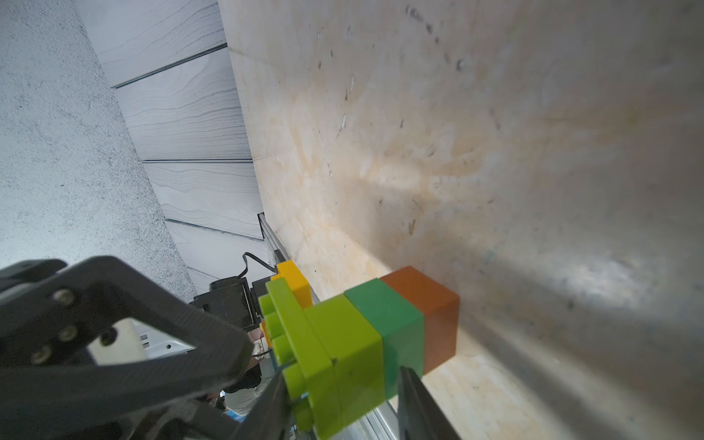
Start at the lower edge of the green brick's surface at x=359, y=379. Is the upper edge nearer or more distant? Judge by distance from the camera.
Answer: nearer
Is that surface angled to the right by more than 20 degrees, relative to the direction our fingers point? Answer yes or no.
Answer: yes
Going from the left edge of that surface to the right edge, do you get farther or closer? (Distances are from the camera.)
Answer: farther
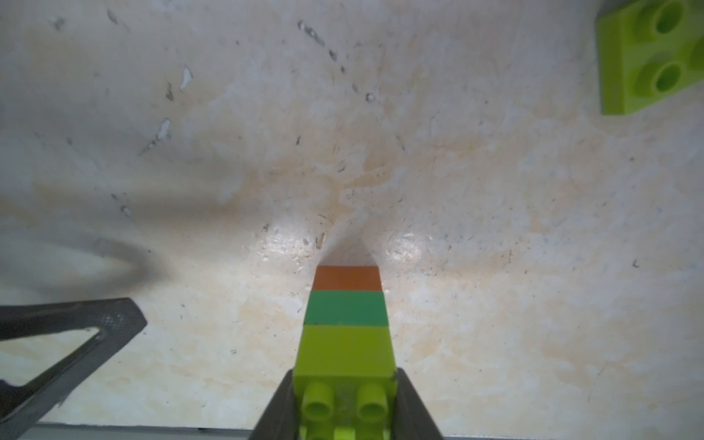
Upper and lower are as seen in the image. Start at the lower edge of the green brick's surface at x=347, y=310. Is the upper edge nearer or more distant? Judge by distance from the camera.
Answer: more distant
